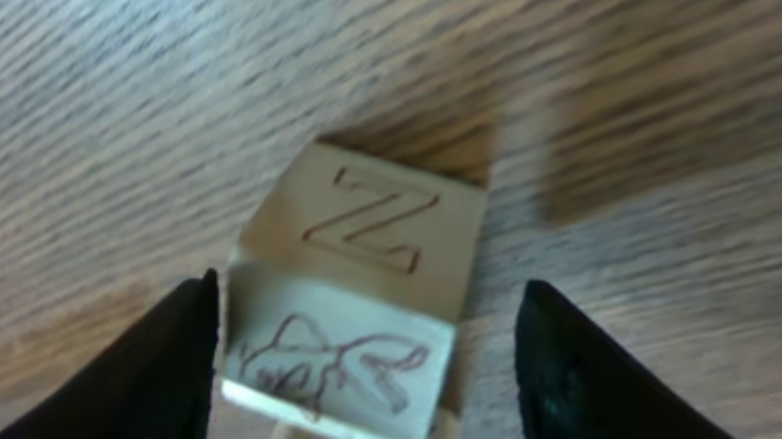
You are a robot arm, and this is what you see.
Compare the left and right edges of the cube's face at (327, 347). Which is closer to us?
right
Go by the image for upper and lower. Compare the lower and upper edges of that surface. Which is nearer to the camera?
upper
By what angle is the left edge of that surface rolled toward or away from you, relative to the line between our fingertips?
13° away
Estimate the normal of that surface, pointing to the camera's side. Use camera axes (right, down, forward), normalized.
(-0.20, 0.34, -0.92)
